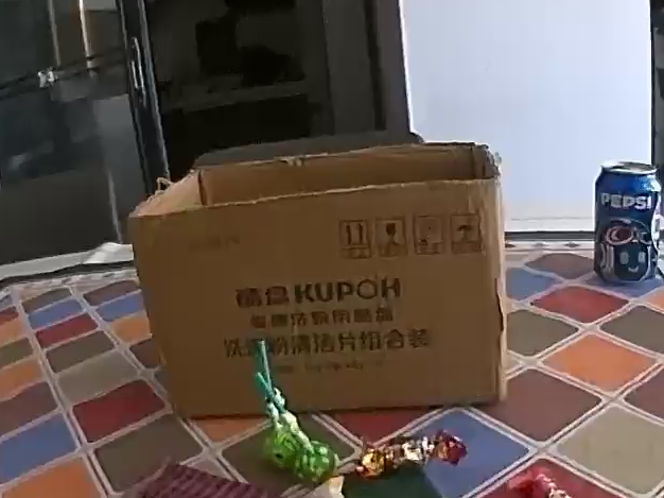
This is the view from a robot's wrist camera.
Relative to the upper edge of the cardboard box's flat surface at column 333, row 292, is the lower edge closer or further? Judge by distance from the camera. further
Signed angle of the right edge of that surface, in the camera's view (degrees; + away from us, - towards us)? -9
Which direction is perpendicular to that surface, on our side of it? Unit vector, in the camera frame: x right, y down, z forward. x=-0.15, y=0.33, z=-0.93
